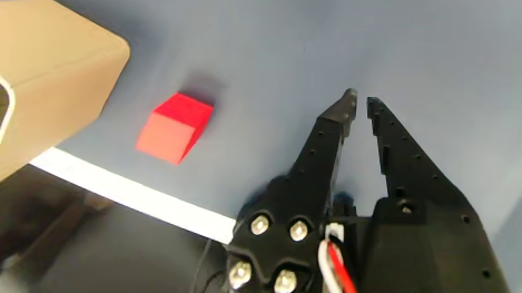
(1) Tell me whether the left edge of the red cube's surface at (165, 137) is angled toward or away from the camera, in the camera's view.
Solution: Away
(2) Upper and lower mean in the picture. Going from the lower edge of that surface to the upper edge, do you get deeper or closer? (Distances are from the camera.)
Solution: Closer
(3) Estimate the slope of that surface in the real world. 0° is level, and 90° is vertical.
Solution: 5 degrees
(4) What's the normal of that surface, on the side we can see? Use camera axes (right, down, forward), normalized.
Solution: (-0.20, 0.45, -0.87)
